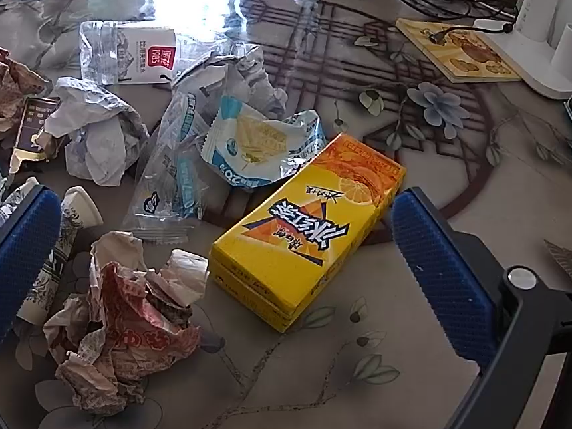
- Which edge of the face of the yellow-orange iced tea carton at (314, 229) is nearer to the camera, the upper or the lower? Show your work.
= Normal (right, down, forward): (0.18, -0.62, -0.77)
Result: The lower edge.
